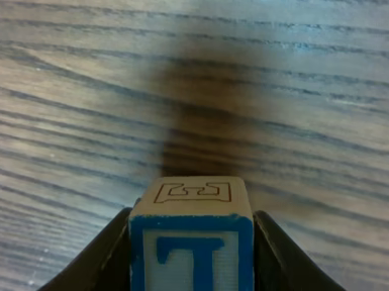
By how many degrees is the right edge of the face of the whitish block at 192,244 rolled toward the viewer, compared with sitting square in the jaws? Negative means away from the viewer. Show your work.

Normal (right, down, forward): (-0.03, 0.20, -0.98)
Line between the fingertips: (1.00, 0.01, 0.00)
Result: 1

